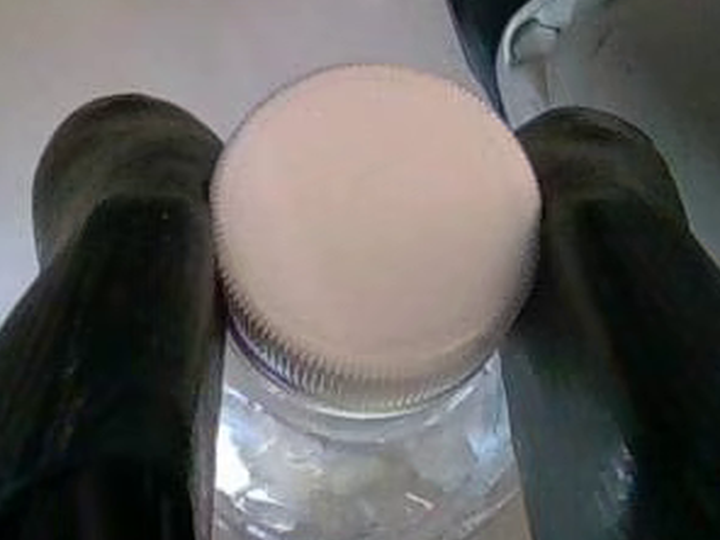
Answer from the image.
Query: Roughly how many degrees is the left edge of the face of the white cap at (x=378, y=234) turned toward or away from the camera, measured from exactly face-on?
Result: away by 1°
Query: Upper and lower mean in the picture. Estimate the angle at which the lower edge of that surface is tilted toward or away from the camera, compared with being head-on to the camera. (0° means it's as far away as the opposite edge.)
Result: toward by 17°
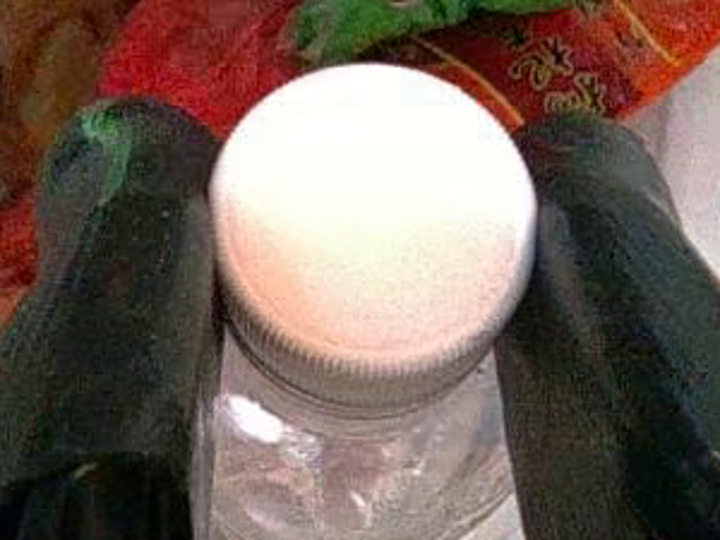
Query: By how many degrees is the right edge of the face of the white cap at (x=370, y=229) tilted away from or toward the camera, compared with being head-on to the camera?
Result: away by 2°
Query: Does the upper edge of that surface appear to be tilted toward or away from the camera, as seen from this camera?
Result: away
